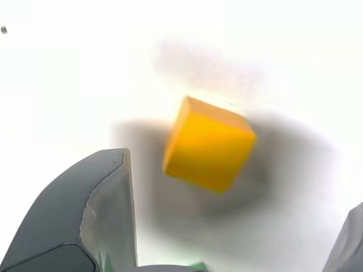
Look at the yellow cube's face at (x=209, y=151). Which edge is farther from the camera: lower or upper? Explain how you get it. Normal (right, down, forward): (0.04, 0.30, -0.95)
Result: Lower
